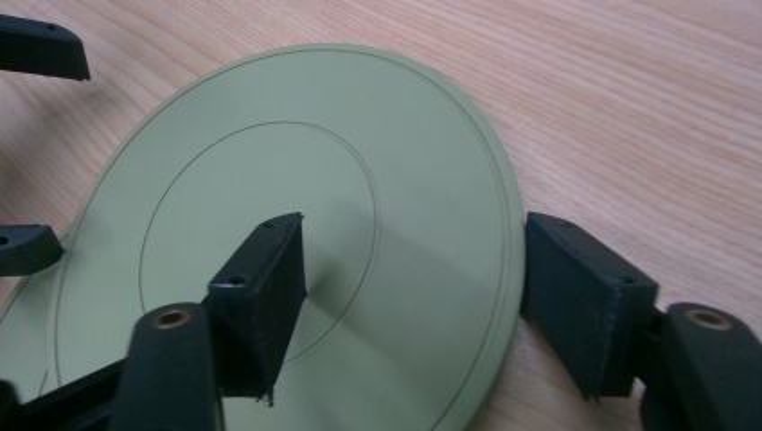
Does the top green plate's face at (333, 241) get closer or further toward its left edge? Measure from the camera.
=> further
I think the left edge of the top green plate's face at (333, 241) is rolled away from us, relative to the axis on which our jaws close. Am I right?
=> yes
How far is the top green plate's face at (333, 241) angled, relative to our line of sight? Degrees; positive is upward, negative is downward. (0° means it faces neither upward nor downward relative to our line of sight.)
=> 19
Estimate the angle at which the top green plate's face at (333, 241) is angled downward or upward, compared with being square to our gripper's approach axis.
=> 40° up
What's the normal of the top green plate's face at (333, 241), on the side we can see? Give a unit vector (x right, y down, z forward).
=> x=-0.24, y=-0.37, z=-0.90
